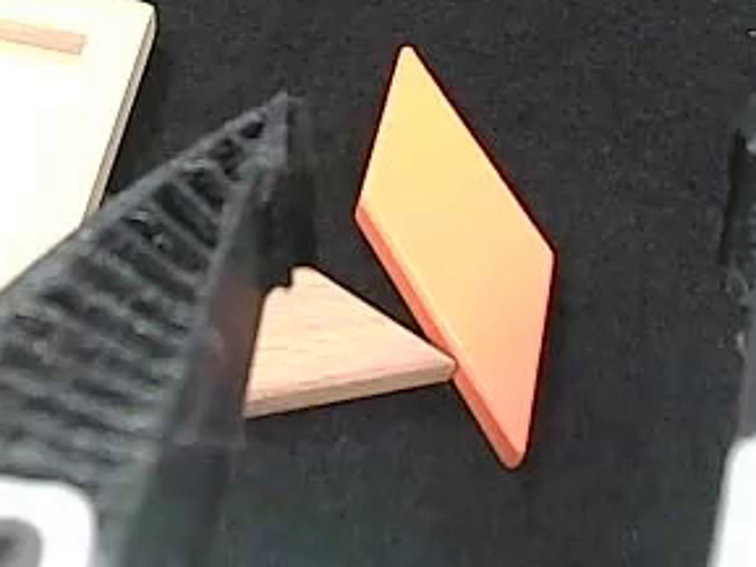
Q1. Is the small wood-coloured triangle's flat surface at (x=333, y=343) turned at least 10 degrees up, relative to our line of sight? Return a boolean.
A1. True

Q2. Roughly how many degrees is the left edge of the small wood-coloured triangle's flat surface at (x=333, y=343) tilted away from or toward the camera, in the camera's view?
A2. Toward by 3 degrees

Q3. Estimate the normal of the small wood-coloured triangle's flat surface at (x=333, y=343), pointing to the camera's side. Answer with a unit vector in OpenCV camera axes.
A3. x=0.08, y=-0.40, z=-0.91

